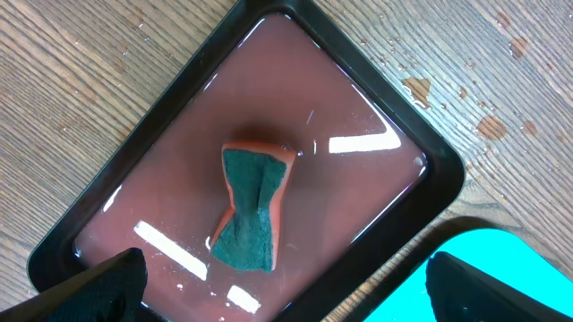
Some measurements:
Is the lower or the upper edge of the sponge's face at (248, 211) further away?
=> lower
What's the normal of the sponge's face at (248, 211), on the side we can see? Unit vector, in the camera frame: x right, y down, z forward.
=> [-0.01, 0.25, -0.97]
